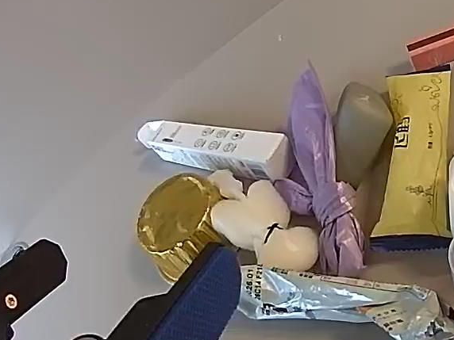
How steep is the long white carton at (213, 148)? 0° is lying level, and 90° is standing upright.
0 degrees

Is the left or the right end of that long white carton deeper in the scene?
the left end

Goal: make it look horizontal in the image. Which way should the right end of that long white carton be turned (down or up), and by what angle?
turn it up by 10 degrees

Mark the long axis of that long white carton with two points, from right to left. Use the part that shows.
(290, 161) and (137, 135)

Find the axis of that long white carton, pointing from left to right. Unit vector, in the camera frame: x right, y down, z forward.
(0.71, 0.13, -0.70)

